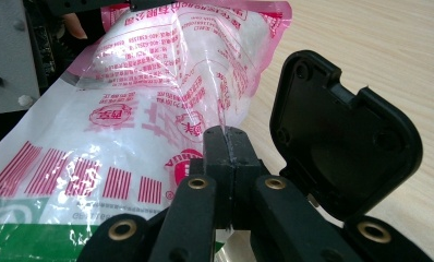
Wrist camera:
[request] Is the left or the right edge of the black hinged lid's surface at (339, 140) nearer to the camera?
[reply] The right edge.
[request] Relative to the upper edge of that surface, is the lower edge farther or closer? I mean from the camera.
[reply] Farther.
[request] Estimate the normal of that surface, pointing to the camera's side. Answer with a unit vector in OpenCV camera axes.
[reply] (-0.92, 0.31, -0.25)
